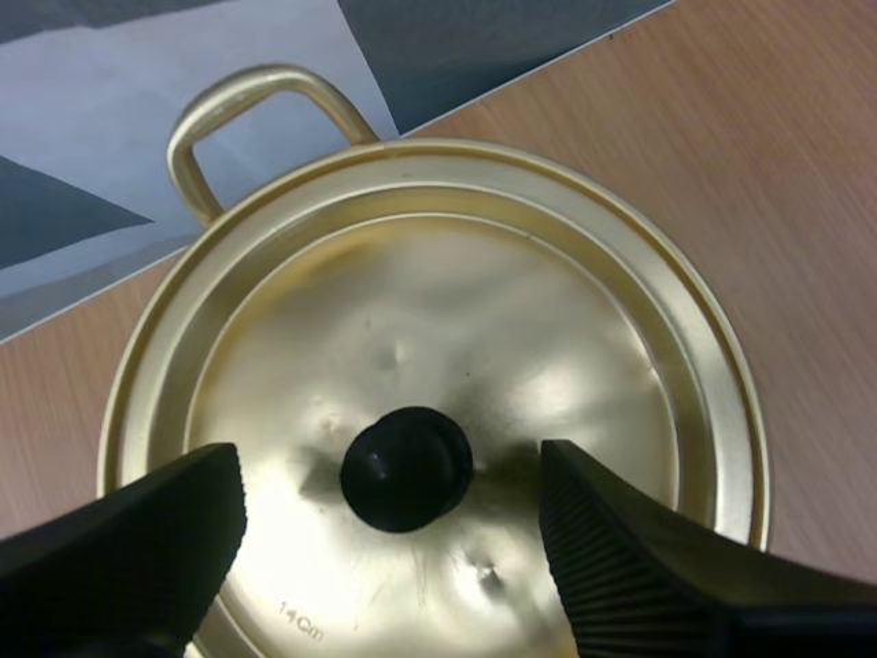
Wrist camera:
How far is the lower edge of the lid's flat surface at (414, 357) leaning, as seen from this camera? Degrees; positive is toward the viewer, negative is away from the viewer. 6
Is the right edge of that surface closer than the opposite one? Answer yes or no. yes
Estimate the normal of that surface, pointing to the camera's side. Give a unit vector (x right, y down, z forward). (-0.12, -0.16, -0.98)
